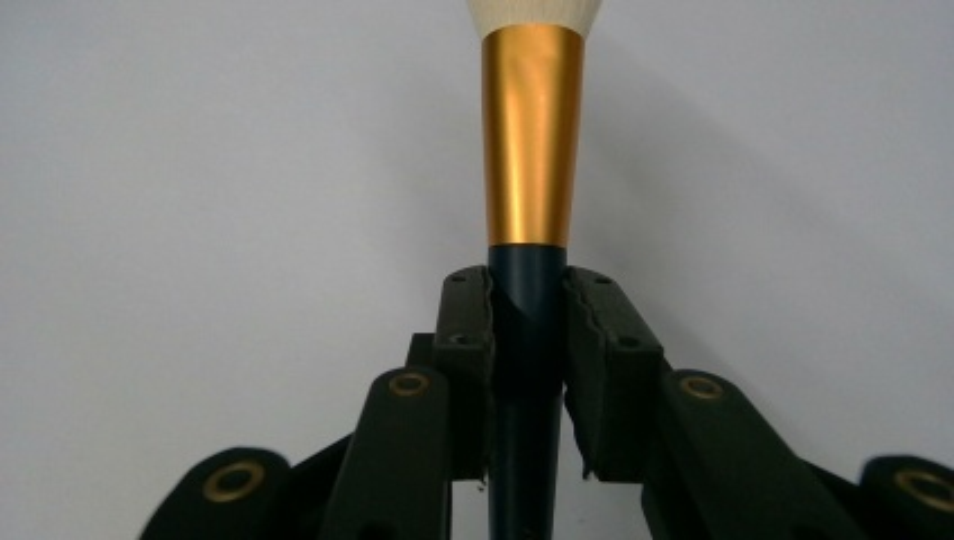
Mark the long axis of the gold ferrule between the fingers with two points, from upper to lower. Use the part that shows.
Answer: <532, 26> and <530, 246>
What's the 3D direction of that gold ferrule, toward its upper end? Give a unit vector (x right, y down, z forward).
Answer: (0.01, -1.00, 0.00)
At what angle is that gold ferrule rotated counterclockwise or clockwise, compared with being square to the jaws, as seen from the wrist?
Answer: 0 deg.
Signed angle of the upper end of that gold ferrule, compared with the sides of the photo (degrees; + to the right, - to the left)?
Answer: 1
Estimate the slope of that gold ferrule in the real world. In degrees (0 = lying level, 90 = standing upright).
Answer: 16 deg.
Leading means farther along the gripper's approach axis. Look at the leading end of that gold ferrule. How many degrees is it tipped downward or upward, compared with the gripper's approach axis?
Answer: Up by 72 deg.
